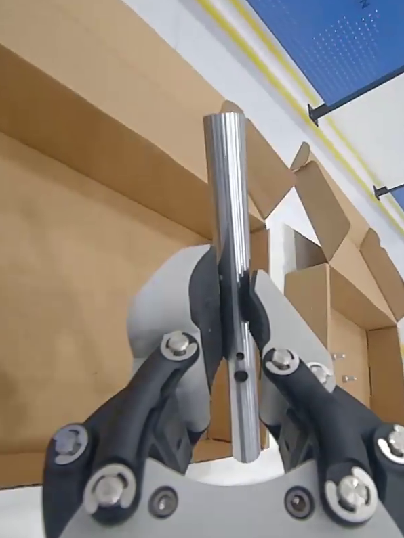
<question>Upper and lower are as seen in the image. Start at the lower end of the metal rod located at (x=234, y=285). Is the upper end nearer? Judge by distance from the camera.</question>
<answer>Yes.</answer>
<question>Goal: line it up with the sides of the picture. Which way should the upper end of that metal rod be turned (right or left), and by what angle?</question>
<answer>Turn it right by 4 deg.</answer>
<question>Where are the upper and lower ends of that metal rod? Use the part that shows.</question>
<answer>(x=222, y=111) and (x=246, y=463)</answer>
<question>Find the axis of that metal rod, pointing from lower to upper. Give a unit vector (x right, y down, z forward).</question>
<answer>(-0.09, -0.98, -0.17)</answer>
